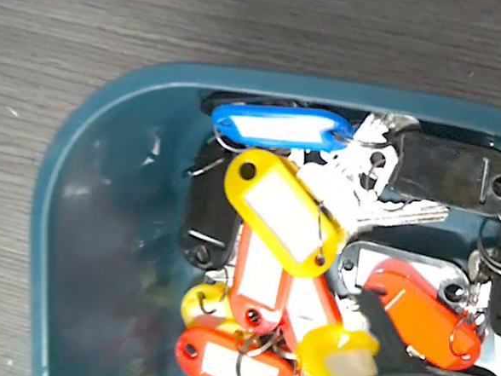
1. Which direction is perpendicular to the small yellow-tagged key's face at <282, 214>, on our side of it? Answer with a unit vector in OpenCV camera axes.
x=-0.39, y=0.28, z=-0.88
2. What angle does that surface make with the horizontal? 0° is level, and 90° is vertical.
2°
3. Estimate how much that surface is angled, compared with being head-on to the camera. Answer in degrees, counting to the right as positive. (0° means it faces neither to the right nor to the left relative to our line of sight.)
-21
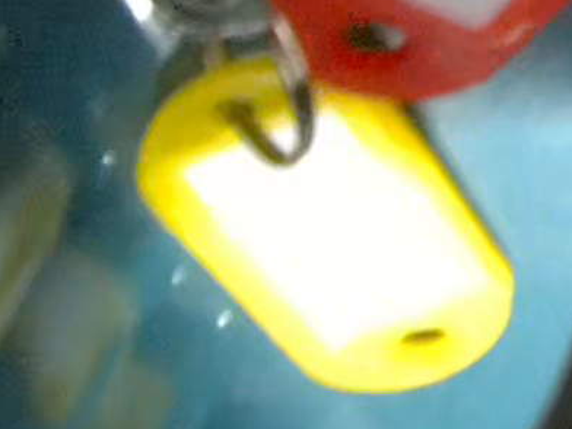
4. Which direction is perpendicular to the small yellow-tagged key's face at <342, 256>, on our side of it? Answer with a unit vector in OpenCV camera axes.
x=-0.10, y=0.78, z=-0.61
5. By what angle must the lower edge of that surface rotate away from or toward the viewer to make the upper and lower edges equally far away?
Turn it 54° toward the viewer
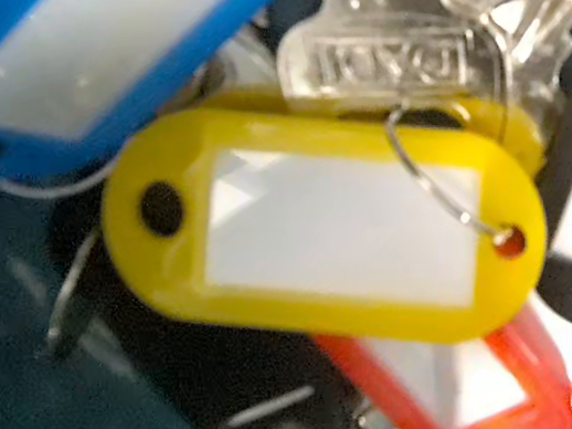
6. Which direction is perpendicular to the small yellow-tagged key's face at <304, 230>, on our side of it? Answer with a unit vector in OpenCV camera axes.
x=-0.30, y=0.29, z=-0.91
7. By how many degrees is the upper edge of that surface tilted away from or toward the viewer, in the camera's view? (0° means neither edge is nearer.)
19° toward
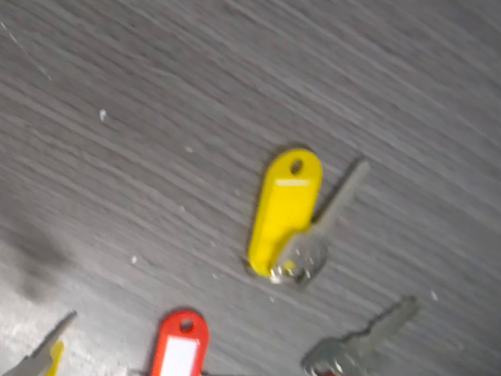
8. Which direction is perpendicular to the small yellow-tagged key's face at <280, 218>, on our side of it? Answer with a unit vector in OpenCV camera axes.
x=0.53, y=0.16, z=-0.83
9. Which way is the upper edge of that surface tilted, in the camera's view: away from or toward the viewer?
Toward
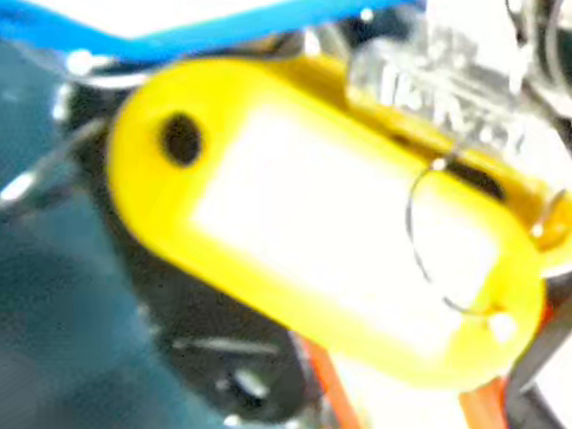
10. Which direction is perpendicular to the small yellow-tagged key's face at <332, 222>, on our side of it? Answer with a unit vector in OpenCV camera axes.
x=-0.57, y=0.21, z=-0.79
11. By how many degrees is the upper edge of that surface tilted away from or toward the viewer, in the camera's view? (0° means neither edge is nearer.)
16° toward
